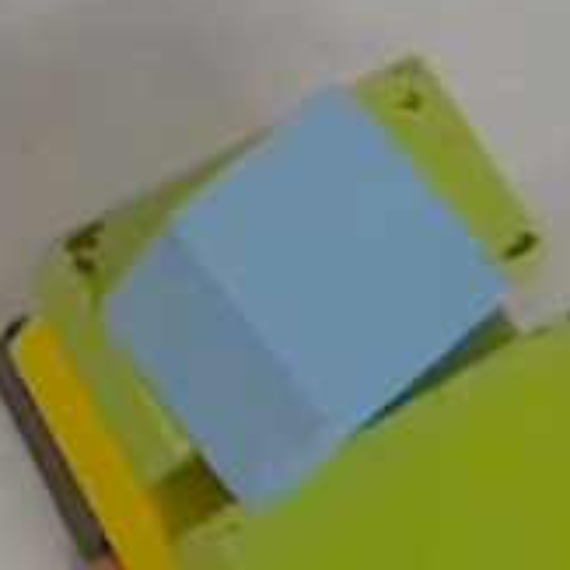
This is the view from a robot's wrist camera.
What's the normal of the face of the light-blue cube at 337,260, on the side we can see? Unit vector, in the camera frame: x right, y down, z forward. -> x=0.31, y=-0.35, z=-0.88
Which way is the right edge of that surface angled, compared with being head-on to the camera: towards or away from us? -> away
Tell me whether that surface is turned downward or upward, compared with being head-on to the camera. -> up
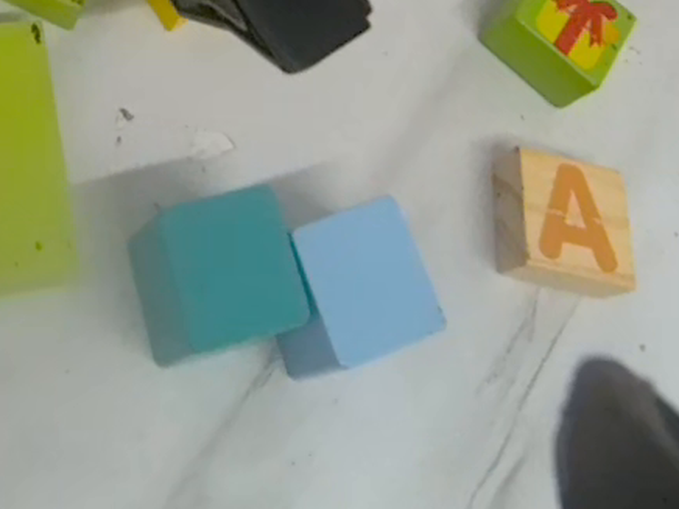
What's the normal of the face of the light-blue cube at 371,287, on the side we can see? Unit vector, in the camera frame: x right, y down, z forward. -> x=0.40, y=-0.20, z=-0.89
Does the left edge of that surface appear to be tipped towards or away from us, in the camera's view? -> towards
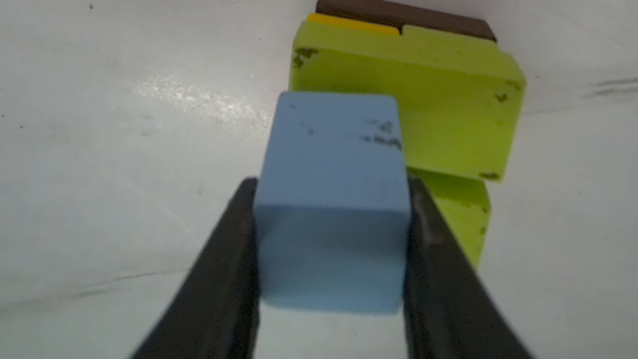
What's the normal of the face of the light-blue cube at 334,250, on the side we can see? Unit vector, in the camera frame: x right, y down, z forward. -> x=-0.05, y=0.63, z=-0.78
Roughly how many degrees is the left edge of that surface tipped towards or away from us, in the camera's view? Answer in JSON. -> {"direction": "away", "degrees": 2}
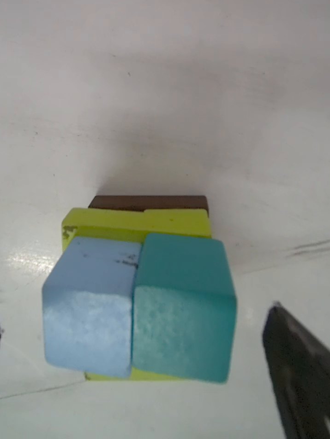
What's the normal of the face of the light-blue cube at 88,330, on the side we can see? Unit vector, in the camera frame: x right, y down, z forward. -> x=-0.07, y=0.42, z=-0.90
